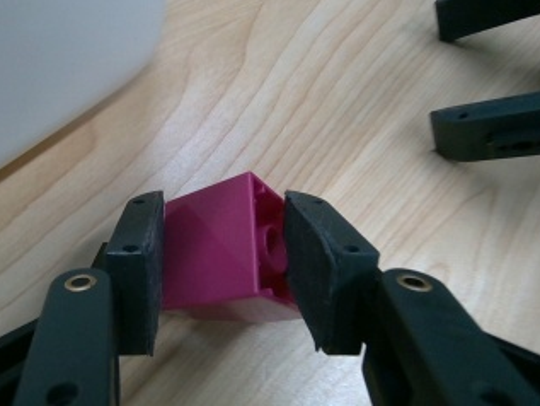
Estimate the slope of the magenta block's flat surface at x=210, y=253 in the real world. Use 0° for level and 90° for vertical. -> 47 degrees.
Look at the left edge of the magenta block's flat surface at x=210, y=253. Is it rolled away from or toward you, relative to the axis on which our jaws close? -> Away from me.
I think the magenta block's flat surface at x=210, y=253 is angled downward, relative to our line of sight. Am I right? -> No.
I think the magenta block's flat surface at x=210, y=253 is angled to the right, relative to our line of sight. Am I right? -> No.
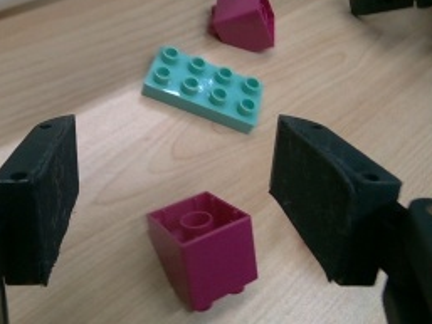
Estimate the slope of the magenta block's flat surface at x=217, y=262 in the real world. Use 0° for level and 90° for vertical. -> 43 degrees.
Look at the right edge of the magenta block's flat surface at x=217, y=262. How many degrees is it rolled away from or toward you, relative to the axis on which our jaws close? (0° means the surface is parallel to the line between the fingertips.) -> 18 degrees away from me.
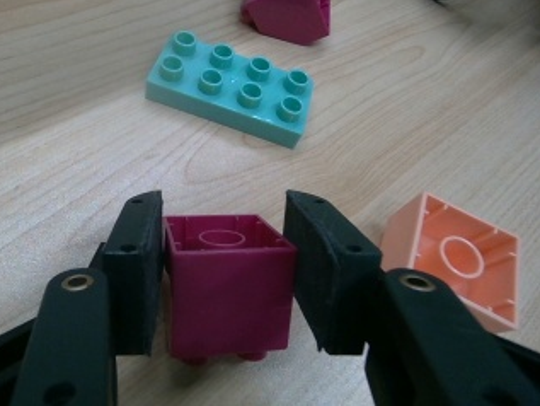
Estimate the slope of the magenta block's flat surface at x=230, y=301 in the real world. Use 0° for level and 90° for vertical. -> 39 degrees.
